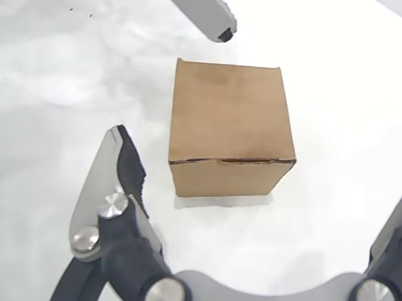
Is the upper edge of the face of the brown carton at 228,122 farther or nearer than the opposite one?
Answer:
farther
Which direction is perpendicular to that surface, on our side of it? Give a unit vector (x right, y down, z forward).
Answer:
x=0.00, y=-0.38, z=-0.92
